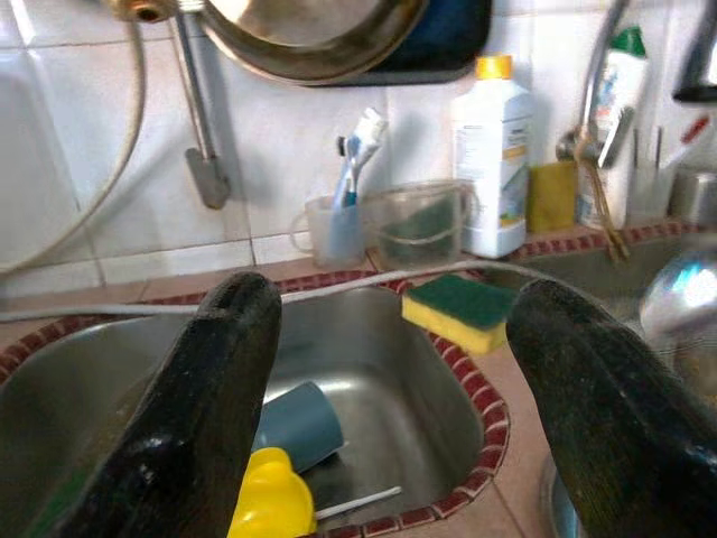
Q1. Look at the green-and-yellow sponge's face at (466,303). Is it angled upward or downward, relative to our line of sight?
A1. up

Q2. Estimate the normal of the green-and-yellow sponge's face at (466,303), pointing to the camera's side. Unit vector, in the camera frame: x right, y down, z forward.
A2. x=-0.10, y=-0.90, z=-0.42

